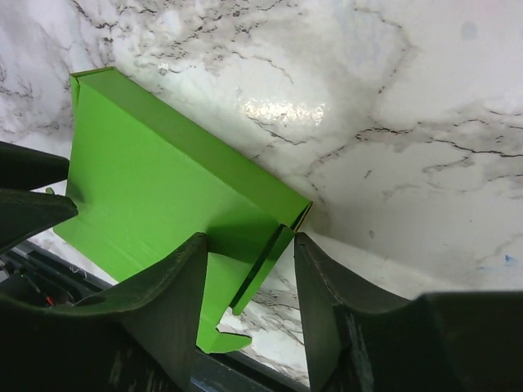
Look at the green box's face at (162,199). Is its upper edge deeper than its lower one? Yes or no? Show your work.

Normal (right, down, forward): (-0.42, 0.33, -0.85)
Result: no

